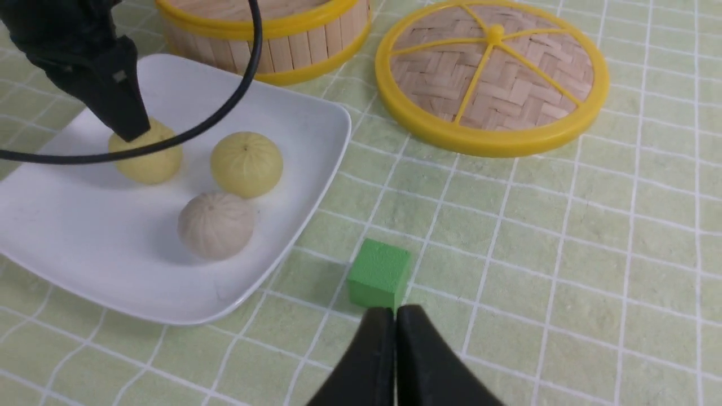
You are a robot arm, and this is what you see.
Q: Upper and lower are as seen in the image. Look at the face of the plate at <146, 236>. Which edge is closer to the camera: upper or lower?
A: The lower edge.
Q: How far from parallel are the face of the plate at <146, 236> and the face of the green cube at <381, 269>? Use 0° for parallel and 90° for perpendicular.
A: 2°.
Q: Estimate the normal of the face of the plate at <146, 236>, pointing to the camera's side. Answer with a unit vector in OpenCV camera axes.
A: (-0.02, -0.62, -0.79)
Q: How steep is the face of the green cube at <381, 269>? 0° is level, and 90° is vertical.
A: 2°.
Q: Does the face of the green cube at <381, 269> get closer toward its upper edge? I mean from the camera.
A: Nope.
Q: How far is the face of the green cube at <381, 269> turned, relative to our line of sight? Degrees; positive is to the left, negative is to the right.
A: 1
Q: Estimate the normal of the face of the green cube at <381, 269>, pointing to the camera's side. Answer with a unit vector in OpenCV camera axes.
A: (-0.04, -0.60, -0.80)
